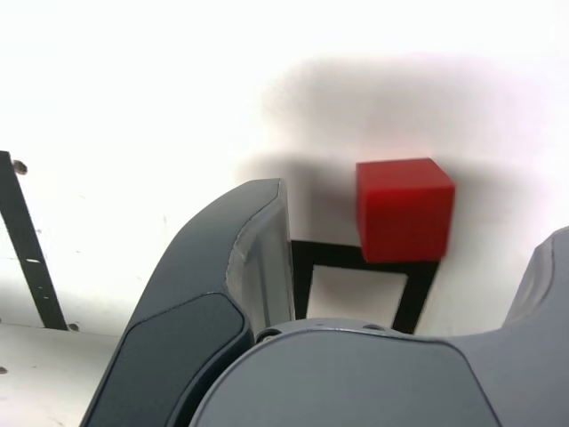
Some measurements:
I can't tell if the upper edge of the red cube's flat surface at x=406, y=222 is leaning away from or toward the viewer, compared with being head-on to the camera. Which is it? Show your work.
Normal (right, down, forward): x=-0.05, y=0.46, z=-0.89
Result: toward
